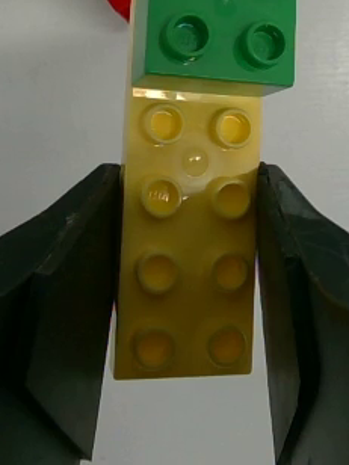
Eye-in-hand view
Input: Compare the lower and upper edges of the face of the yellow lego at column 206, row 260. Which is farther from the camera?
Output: the lower edge
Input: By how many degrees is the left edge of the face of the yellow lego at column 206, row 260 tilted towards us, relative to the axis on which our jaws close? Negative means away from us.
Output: 11
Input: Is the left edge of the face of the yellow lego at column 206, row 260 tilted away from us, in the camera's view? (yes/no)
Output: no
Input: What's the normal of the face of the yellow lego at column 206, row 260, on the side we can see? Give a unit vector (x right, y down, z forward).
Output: [0.13, 0.13, -0.98]
